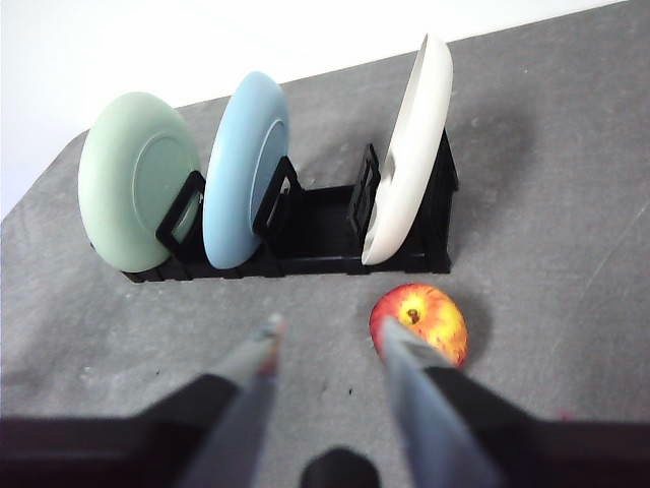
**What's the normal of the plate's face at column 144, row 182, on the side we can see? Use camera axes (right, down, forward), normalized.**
(0.96, 0.11, -0.25)

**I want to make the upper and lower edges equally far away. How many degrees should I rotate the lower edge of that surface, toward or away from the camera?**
turn it toward the camera by 6 degrees

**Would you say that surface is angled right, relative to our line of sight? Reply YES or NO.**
YES

